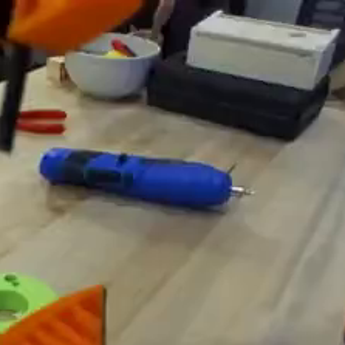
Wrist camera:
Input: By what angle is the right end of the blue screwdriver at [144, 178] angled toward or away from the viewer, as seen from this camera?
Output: Toward the viewer by 9°.
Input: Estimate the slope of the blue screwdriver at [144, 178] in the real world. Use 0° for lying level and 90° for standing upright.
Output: 1°.
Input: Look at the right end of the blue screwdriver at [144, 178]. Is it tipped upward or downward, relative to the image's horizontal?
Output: Downward.
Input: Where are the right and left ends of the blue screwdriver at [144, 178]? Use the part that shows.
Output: [250, 196] and [41, 161]
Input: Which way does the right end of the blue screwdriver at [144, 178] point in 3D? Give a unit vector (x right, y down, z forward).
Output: [0.98, 0.17, -0.10]
